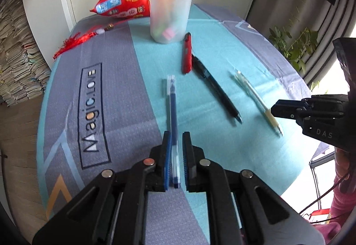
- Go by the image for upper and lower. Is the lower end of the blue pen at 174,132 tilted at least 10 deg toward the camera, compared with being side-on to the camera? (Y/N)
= Y
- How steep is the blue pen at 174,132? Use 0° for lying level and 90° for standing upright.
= 1 deg.
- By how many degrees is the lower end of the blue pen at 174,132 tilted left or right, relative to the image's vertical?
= Right by 3 deg.
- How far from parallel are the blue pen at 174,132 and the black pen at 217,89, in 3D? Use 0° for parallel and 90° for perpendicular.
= 23 deg.
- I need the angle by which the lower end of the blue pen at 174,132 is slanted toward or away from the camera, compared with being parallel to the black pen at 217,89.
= Toward by 5 deg.
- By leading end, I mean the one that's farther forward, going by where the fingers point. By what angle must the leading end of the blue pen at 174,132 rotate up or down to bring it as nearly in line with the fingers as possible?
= Turn it down by 40 deg.
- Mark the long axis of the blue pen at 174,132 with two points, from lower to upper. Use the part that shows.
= 177,188 and 171,75
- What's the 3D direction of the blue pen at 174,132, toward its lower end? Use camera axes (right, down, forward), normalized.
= [0.06, 0.90, -0.43]
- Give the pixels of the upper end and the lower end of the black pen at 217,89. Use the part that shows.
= 190,56 and 241,123
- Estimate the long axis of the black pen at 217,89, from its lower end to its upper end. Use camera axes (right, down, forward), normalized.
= [-0.45, -0.83, 0.33]
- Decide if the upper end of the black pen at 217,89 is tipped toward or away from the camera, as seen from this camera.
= Away.
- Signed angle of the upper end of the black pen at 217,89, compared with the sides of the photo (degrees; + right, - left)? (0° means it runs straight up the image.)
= -37
